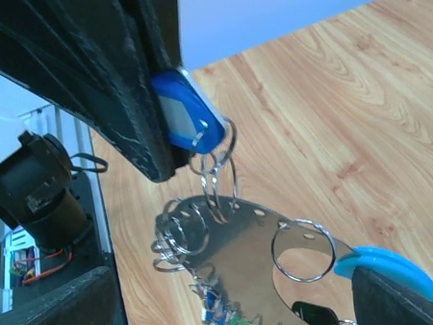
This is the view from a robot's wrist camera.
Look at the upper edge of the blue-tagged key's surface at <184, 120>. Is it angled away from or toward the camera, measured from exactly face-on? toward
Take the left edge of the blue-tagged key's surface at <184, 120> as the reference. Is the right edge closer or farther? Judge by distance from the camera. closer
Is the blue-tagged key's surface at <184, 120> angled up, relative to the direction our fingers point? no
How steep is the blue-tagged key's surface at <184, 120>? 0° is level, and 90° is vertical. 89°
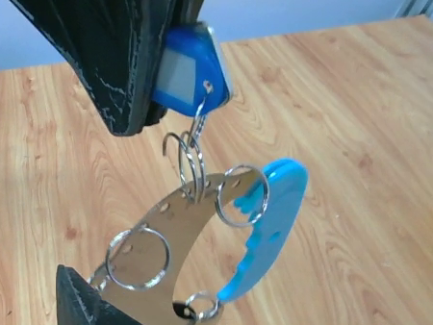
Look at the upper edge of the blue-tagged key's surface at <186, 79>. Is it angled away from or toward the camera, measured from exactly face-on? toward
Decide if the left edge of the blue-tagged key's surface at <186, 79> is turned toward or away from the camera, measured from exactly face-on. away
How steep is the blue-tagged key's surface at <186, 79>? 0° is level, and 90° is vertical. 87°
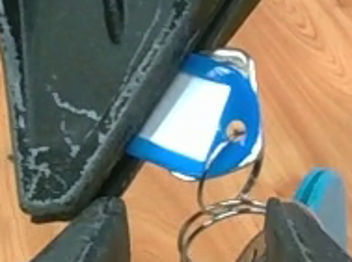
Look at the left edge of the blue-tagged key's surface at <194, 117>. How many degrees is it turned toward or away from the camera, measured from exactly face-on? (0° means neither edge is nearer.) away by 17°
